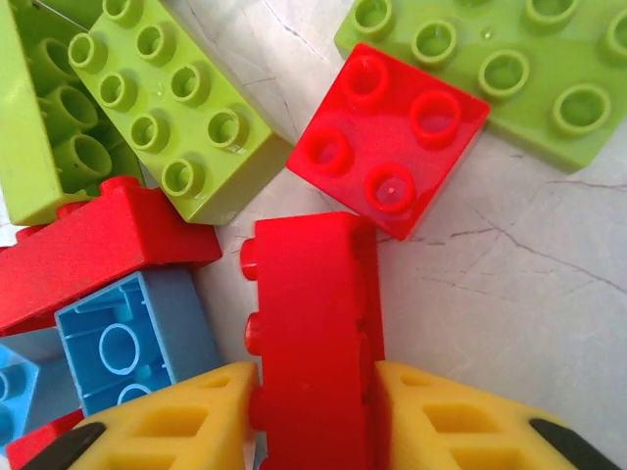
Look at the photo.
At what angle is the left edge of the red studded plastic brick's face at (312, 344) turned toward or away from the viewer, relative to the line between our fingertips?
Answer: 13° away
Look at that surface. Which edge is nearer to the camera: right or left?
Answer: Right
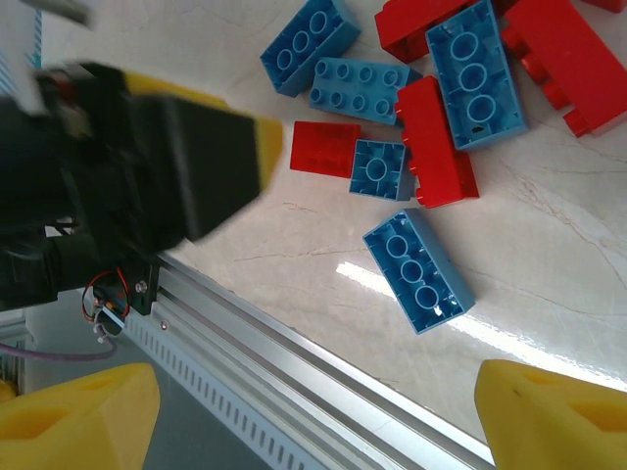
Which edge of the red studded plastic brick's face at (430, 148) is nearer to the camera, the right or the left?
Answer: Right
